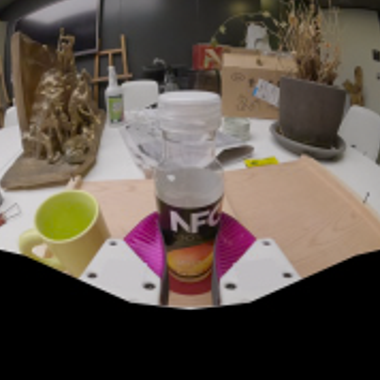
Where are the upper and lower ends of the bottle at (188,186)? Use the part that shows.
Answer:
(189,90) and (187,280)
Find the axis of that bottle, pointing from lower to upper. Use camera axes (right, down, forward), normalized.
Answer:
(0.02, -0.87, -0.48)
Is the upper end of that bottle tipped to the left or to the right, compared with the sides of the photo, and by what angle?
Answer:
right by 1 degree
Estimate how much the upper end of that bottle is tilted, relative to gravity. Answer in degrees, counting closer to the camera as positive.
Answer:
-9
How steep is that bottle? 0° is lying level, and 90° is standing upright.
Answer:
81 degrees
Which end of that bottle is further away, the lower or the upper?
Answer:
lower
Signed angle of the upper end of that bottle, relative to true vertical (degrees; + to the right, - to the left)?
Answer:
1
